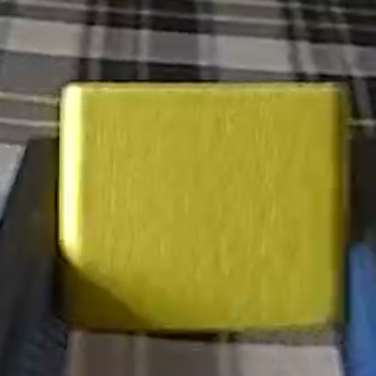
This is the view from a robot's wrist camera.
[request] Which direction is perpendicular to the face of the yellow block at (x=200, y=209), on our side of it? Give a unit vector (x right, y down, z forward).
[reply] [0.01, 0.08, -1.00]
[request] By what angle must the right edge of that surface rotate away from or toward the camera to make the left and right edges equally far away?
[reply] turn it toward the camera by 1 deg
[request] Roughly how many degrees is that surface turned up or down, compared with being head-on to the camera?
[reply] down by 6 deg
